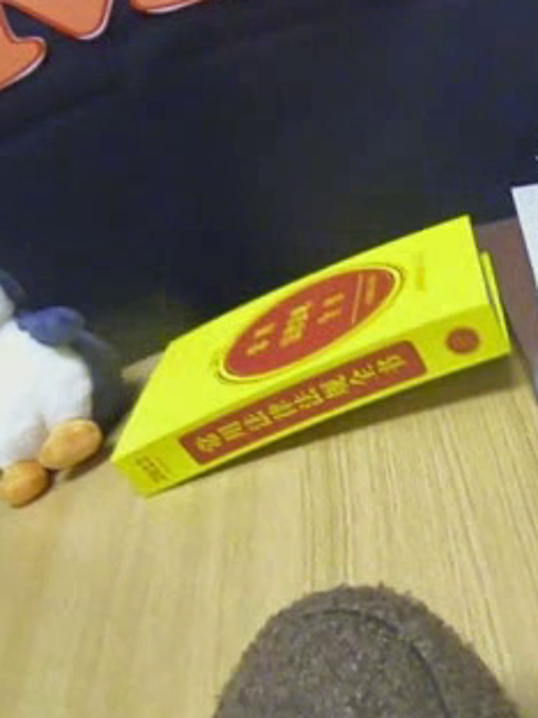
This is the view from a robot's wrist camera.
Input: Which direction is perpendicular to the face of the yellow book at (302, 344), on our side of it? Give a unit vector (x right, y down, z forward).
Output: (-0.55, -0.75, -0.38)
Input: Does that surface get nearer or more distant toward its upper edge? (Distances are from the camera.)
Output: More distant.
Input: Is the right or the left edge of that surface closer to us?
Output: Right.
